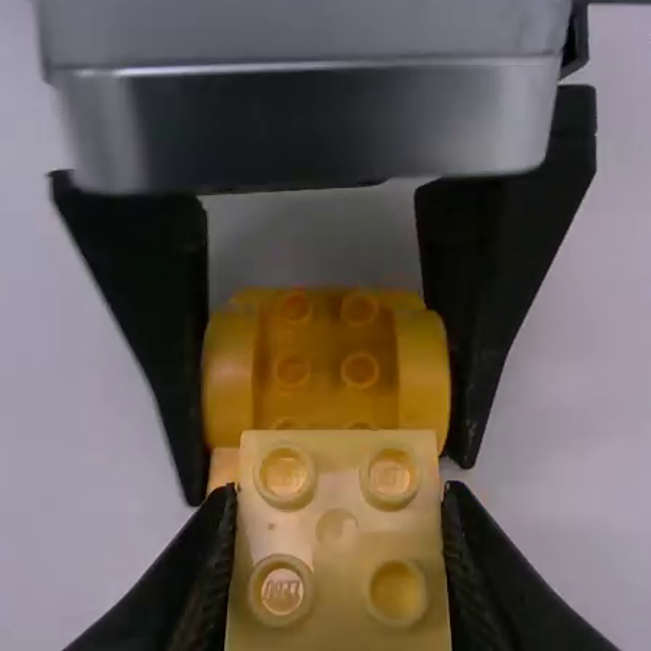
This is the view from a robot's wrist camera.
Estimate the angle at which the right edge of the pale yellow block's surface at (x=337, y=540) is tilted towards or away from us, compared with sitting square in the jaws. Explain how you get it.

Normal (right, down, forward): [-0.05, -0.49, -0.87]
Line between the fingertips: [1.00, -0.01, -0.03]
Result: towards by 1°

